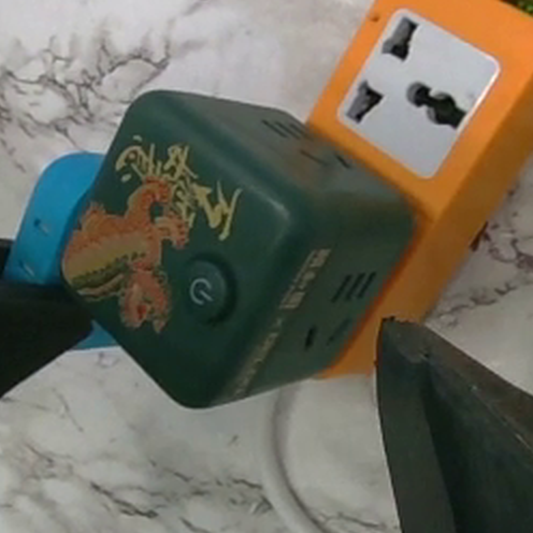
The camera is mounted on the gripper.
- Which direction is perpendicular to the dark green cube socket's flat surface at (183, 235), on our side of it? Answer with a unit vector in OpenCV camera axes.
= x=-0.53, y=0.05, z=-0.85
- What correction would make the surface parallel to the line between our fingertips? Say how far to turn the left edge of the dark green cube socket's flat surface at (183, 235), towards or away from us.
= turn it towards us by 35 degrees
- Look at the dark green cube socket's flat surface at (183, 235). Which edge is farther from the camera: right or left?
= the left edge
